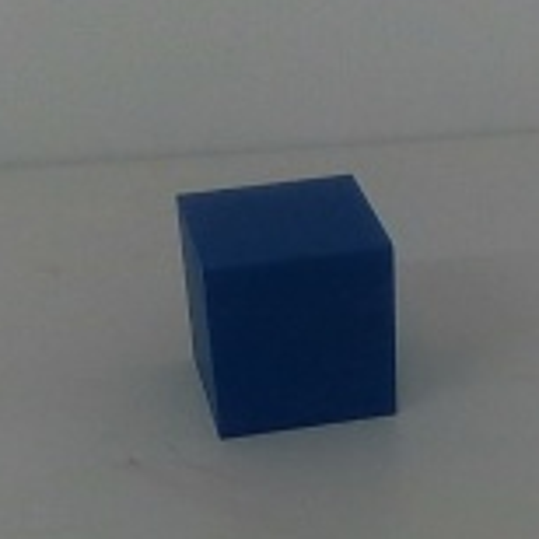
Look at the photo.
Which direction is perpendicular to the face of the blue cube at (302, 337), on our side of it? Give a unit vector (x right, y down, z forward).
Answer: [0.17, 0.46, -0.87]
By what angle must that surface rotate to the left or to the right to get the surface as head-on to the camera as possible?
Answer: turn it 13° left
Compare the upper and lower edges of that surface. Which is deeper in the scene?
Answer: lower
